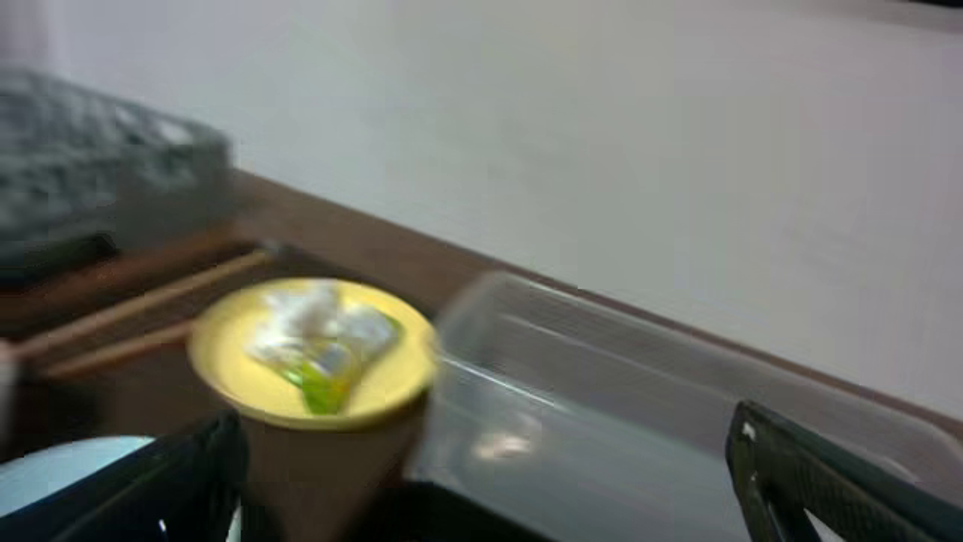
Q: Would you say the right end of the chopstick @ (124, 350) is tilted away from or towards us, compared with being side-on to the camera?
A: Away.
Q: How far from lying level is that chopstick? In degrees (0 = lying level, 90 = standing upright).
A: 1°.
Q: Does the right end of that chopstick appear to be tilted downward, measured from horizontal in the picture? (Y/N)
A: N
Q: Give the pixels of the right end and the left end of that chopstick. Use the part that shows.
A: (194, 327) and (42, 378)
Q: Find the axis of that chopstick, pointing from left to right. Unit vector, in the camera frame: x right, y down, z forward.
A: [0.56, -0.25, 0.79]
